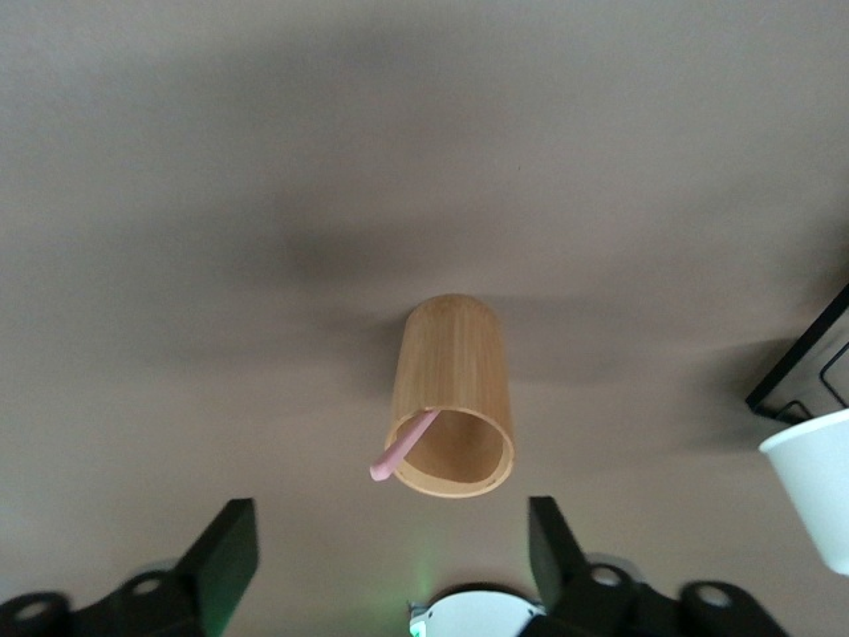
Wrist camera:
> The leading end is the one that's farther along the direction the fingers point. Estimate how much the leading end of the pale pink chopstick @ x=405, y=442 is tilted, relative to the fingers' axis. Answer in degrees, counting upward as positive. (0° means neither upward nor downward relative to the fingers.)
17
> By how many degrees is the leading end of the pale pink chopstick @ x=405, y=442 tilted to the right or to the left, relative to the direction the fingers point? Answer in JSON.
{"direction": "right", "degrees": 29}
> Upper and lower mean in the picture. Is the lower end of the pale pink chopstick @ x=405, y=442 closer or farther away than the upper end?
closer
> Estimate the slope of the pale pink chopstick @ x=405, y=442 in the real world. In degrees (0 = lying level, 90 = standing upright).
63 degrees
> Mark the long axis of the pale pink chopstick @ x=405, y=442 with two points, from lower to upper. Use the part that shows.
x=373, y=478 and x=436, y=408
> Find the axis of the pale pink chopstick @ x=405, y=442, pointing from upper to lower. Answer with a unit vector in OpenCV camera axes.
(-0.47, 0.35, -0.81)
